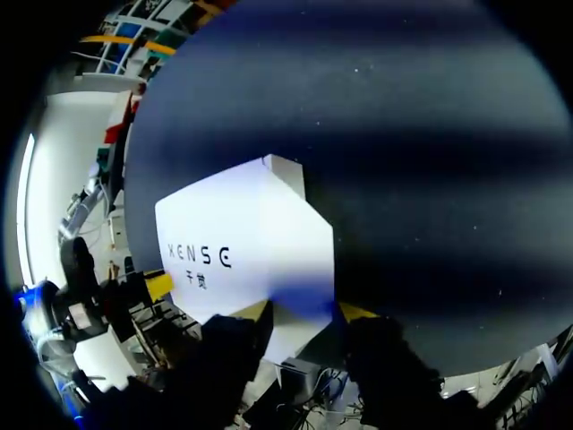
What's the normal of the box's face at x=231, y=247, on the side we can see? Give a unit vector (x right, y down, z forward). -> x=-0.48, y=0.04, z=-0.88
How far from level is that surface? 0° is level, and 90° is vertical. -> 2°
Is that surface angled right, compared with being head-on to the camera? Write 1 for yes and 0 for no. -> 0
